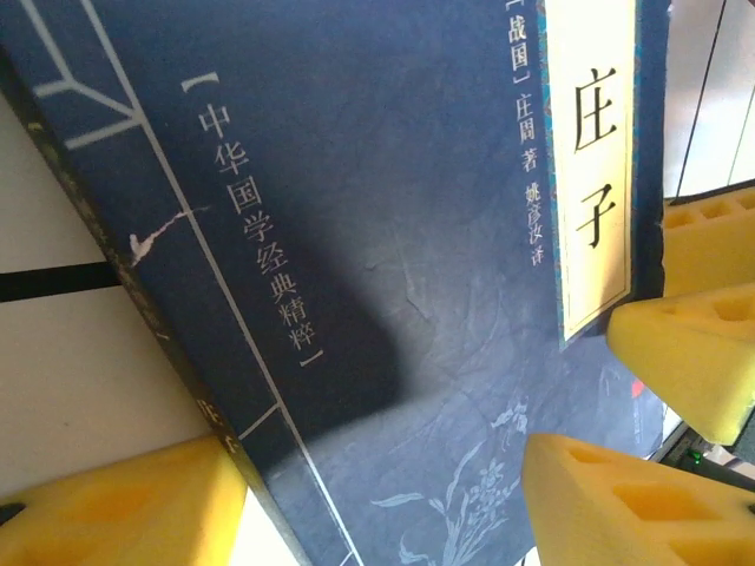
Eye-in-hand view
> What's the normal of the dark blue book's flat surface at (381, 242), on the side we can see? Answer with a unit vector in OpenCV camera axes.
(0.58, 0.29, -0.76)
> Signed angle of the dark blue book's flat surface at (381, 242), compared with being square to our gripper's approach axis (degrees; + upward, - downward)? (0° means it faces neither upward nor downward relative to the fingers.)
5
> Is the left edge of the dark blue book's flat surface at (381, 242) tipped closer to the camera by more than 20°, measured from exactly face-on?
yes
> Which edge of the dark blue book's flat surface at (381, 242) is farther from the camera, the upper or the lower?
the lower edge
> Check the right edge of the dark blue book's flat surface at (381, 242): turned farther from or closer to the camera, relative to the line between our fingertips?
farther from the camera
